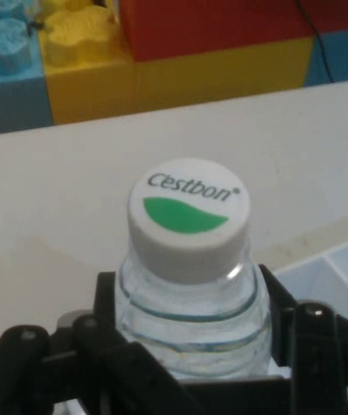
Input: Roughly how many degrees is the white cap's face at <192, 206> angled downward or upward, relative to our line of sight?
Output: 41° upward
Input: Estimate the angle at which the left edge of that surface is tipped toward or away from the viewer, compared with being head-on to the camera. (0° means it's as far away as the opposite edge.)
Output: 2° toward the viewer
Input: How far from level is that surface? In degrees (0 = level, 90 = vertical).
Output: 3°
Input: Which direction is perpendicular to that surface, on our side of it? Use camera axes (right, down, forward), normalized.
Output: (0.00, -0.65, -0.76)
